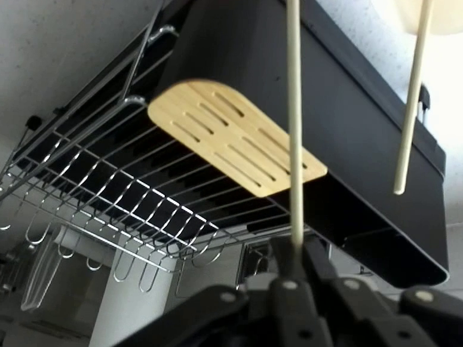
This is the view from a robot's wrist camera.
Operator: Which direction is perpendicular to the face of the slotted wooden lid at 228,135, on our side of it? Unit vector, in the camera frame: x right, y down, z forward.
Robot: [-0.18, 0.80, -0.57]
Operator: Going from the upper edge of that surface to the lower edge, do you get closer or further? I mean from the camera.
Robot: Further
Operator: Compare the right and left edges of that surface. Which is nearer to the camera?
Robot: Right
